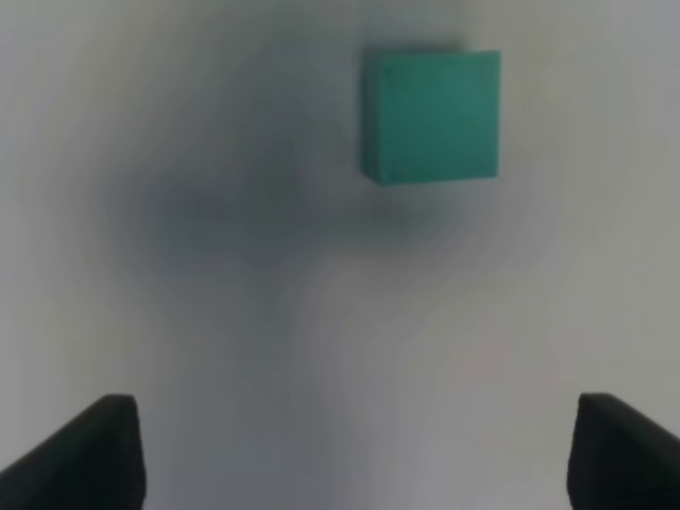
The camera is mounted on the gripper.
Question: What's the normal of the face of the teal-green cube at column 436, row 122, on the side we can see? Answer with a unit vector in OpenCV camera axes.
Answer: [0.07, 0.21, -0.97]

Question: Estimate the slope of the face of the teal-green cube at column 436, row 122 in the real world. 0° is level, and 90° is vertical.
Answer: 5 deg

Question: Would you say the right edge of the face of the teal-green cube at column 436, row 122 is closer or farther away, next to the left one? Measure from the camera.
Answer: farther away

